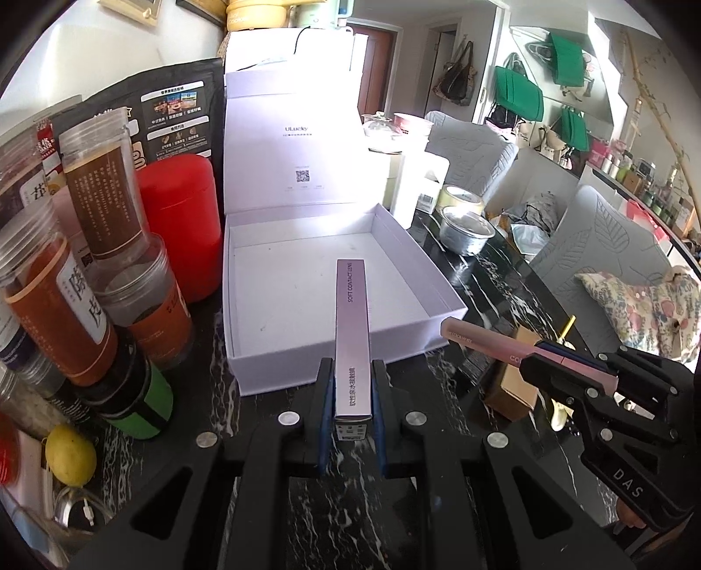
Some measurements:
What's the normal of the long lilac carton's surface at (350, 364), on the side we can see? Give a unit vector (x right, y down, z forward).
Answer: [0.07, -0.67, -0.74]
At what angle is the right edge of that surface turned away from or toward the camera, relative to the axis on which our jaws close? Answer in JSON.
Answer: {"direction": "away", "degrees": 3}
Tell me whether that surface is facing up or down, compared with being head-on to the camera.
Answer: Up.
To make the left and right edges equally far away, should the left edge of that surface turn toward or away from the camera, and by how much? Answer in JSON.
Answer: {"turn": "away", "degrees": 4}
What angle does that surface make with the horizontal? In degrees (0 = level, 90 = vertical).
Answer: 6 deg.
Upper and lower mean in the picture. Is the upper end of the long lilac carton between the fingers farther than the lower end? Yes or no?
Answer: Yes.
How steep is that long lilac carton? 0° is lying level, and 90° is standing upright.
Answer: 5 deg.
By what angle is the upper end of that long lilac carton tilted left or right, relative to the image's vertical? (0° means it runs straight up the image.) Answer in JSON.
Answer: {"direction": "none", "degrees": 0}
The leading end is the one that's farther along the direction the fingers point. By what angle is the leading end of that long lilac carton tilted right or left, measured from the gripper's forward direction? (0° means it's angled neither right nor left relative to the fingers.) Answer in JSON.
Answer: {"direction": "right", "degrees": 1}
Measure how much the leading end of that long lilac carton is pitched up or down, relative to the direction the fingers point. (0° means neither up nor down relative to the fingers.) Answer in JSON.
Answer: {"direction": "up", "degrees": 36}
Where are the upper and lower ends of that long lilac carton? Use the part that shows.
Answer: (353, 259) and (352, 440)
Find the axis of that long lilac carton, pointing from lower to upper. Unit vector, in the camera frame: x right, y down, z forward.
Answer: [0.01, -0.75, 0.66]
